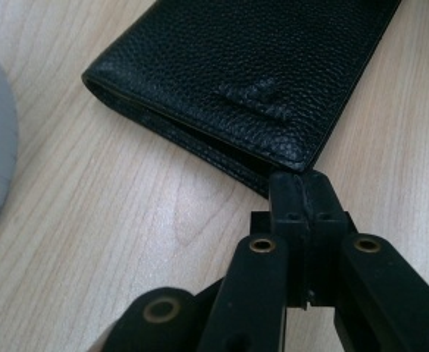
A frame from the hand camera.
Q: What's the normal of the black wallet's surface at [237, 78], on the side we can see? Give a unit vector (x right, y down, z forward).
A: [0.01, -0.37, -0.93]
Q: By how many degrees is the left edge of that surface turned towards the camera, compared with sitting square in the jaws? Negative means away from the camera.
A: 8
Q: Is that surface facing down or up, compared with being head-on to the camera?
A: Up.
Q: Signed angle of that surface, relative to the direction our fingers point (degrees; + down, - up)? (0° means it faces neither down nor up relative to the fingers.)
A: -40
